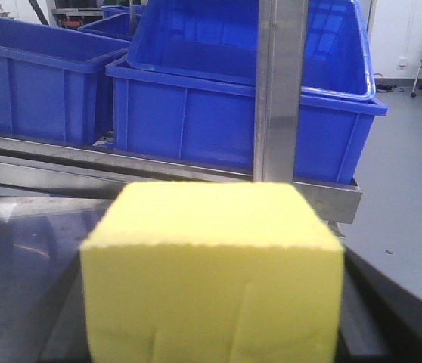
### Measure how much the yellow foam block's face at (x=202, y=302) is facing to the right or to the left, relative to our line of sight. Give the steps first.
Normal (right, down, forward): [0.02, 0.35, -0.94]
Result: 0 degrees

